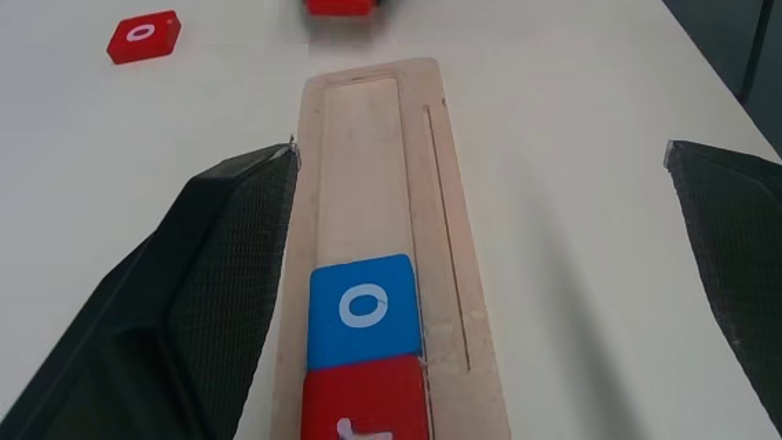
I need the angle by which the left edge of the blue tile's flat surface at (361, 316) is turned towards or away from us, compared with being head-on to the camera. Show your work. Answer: Normal (right, down, forward): [-0.18, -0.55, -0.82]
Result: away from us by 14°
